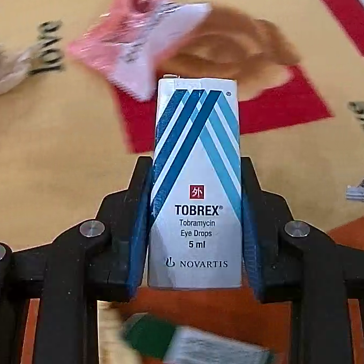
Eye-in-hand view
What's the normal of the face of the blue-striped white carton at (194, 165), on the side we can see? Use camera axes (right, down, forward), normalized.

(0.00, -0.16, -0.99)

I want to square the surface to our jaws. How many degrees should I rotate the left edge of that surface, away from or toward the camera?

turn it away from the camera by 1°

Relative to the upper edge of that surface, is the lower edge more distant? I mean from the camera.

no

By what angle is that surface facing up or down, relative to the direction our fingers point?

up by 41°

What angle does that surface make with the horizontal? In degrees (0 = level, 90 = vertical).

13°

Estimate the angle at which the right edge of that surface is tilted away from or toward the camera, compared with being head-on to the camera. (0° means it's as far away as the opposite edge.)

away by 2°

